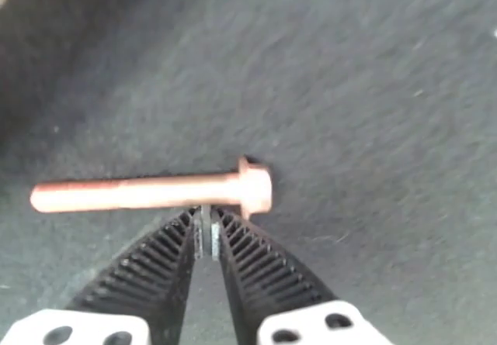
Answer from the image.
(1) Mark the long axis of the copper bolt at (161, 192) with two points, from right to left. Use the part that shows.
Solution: (271, 186) and (30, 200)
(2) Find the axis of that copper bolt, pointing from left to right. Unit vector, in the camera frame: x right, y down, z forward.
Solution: [1.00, -0.05, 0.03]
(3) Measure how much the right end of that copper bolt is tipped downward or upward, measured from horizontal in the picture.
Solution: upward by 3 degrees
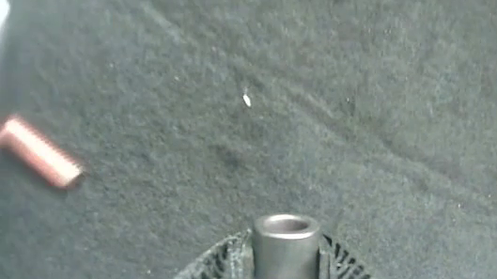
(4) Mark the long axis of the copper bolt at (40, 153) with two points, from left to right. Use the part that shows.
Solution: (2, 122) and (75, 182)
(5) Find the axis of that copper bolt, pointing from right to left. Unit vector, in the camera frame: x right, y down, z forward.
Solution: [-0.74, -0.67, 0.04]
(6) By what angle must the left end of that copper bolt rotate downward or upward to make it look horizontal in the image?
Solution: turn it downward by 40 degrees
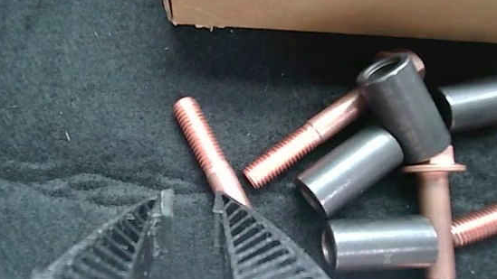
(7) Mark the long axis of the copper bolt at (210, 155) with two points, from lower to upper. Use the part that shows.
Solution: (242, 210) and (179, 100)
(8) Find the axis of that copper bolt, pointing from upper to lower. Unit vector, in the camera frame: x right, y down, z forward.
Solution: [0.51, 0.84, -0.21]
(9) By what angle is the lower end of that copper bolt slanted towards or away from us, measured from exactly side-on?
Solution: towards us by 13 degrees
